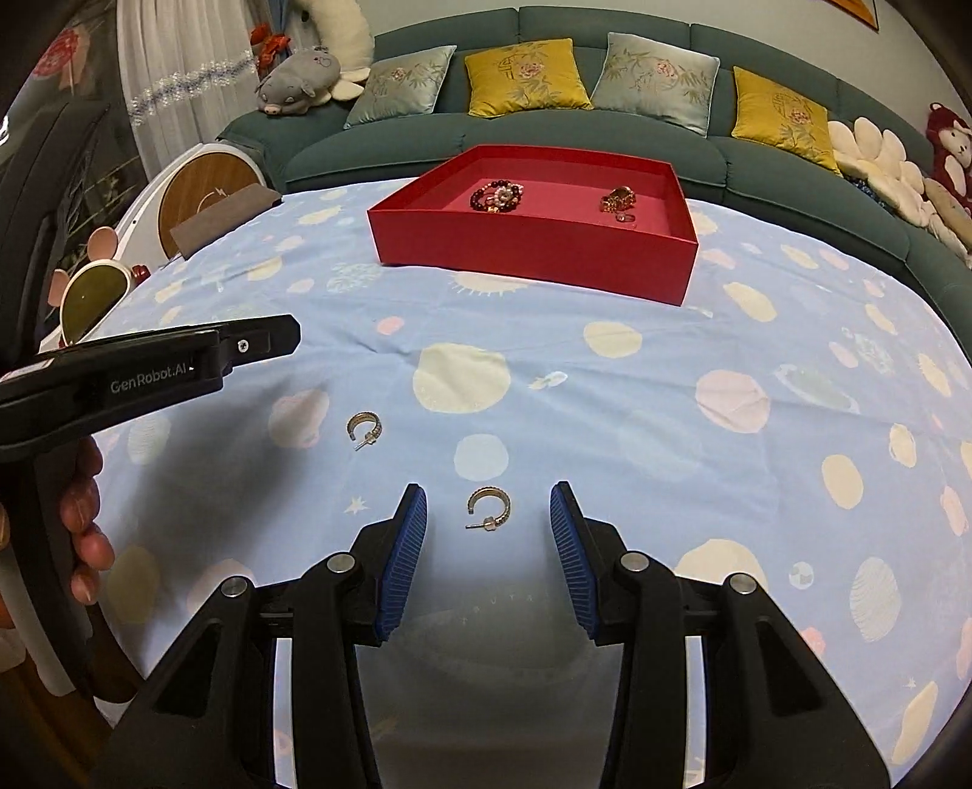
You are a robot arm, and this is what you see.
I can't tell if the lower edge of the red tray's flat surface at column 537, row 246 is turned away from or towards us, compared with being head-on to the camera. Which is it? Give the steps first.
Normal (right, down, forward): x=-0.35, y=0.73, z=-0.59
Result: away
